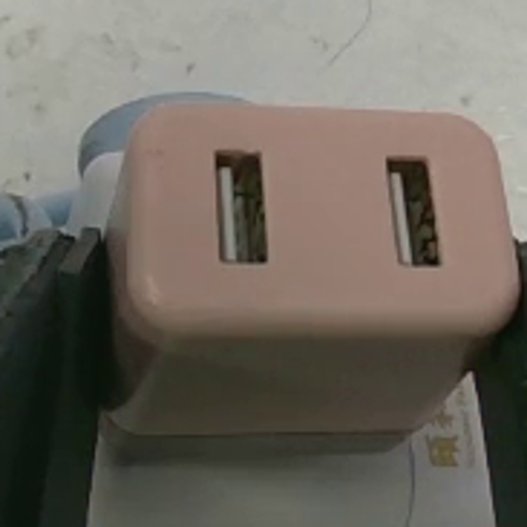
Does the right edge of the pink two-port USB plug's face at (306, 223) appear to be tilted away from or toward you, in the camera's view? away
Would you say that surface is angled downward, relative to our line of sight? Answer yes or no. no
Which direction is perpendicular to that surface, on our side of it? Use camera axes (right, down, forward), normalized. x=0.15, y=-0.36, z=-0.92
